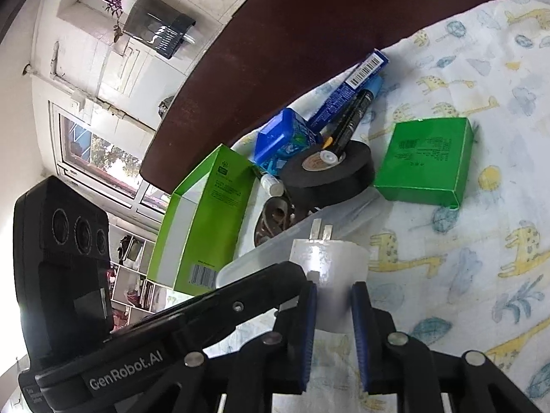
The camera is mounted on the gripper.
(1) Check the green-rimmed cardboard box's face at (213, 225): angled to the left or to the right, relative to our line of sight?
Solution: Right.
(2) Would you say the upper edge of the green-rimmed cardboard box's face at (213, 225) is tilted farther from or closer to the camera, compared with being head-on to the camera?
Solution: Farther.
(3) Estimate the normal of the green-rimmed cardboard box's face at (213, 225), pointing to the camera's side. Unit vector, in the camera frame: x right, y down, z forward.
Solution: x=0.60, y=-0.19, z=-0.77
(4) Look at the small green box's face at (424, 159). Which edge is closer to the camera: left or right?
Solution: Right.
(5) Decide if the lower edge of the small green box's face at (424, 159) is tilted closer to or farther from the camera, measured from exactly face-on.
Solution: Closer.
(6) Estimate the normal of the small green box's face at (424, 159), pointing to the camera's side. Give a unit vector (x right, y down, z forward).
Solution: x=-0.76, y=-0.41, z=-0.51
